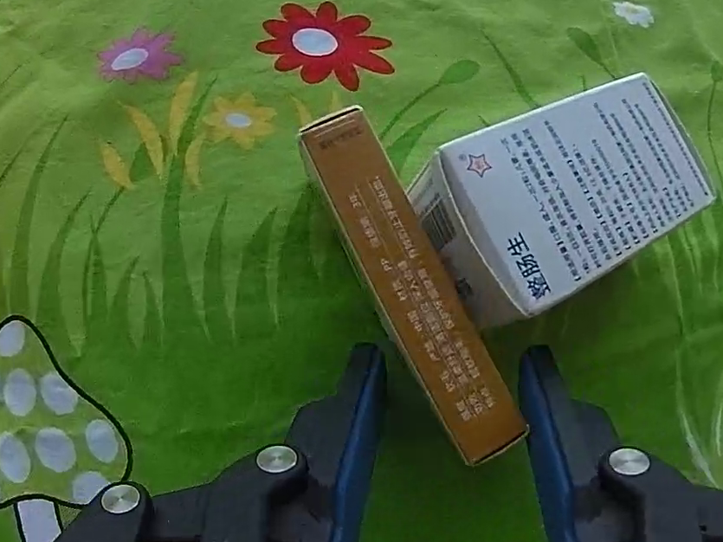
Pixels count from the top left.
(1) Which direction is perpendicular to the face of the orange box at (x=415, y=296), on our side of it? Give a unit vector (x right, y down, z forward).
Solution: [0.16, -0.20, -0.97]
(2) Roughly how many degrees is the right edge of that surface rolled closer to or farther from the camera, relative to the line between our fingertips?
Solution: 18 degrees farther from the camera
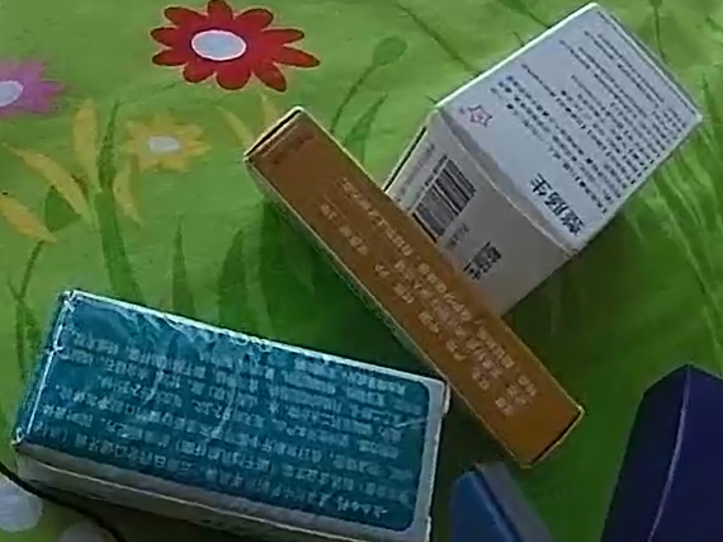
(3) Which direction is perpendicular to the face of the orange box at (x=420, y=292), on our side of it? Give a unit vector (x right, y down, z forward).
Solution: [0.02, -0.17, -0.98]
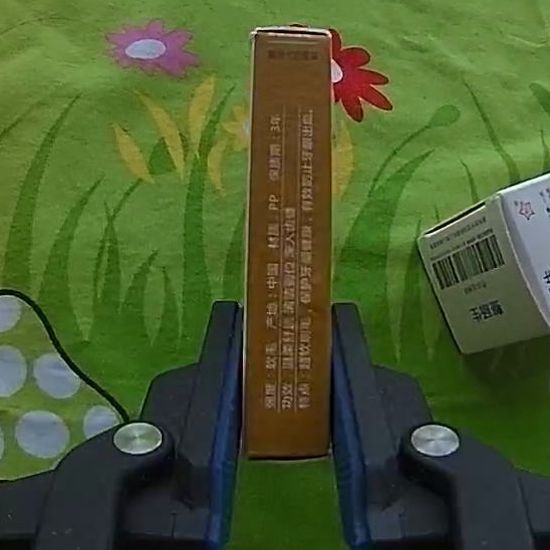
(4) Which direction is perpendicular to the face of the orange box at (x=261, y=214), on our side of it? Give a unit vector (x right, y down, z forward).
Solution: [0.06, -0.10, -0.99]
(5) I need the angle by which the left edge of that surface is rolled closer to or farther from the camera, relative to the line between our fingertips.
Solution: 3 degrees closer to the camera
